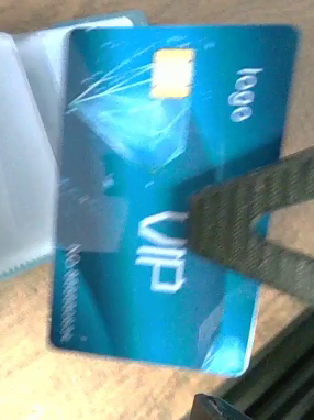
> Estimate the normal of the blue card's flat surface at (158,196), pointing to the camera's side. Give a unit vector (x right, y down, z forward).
(0.05, 0.03, -1.00)
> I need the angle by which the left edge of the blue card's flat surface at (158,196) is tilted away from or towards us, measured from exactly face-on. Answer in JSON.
{"direction": "towards", "degrees": 3}
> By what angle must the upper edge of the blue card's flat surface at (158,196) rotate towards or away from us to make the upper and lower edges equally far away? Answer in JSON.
{"turn": "none", "degrees": 0}
